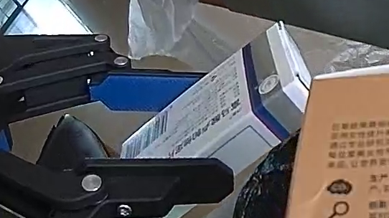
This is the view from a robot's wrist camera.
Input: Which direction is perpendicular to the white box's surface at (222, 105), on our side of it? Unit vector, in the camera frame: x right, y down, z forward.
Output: x=-0.67, y=-0.62, z=-0.41
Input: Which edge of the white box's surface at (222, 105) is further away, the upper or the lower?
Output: the upper edge
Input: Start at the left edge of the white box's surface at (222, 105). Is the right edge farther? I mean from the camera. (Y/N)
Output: N
